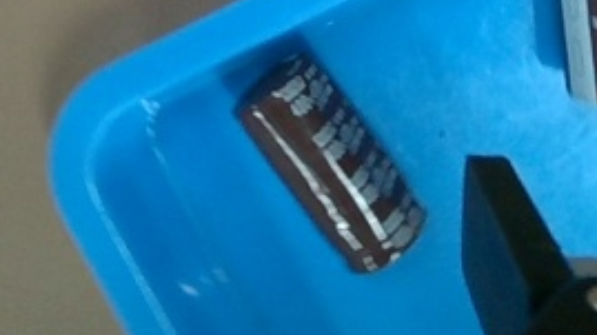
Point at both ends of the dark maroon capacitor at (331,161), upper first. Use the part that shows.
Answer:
(269,72) and (397,257)
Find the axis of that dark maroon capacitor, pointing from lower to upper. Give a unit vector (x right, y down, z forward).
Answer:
[-0.56, -0.78, -0.29]
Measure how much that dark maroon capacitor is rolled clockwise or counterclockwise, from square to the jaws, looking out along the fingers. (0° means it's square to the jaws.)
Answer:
CCW by 33°
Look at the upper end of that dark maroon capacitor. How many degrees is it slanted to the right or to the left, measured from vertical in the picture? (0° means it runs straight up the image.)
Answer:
left by 35°
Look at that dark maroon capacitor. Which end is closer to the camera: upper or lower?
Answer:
upper
